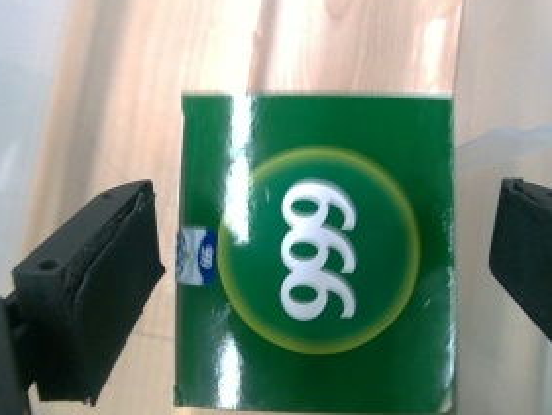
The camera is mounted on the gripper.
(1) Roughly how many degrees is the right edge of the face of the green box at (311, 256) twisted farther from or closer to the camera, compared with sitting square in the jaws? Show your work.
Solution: Normal (right, down, forward): x=-0.07, y=-0.02, z=-1.00
Line between the fingertips: x=1.00, y=0.00, z=-0.01
Result: 3 degrees closer.
